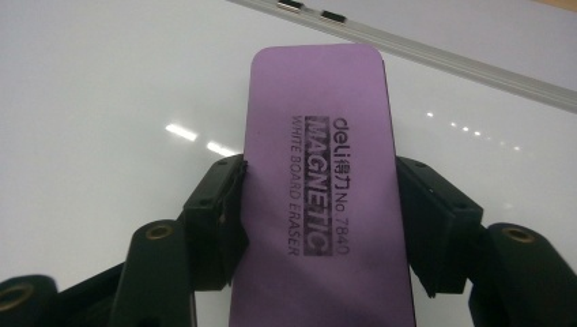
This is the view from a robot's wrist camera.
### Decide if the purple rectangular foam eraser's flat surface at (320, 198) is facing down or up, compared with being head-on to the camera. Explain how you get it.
Normal (right, down, forward): x=-0.09, y=-0.32, z=-0.94
Result: Up

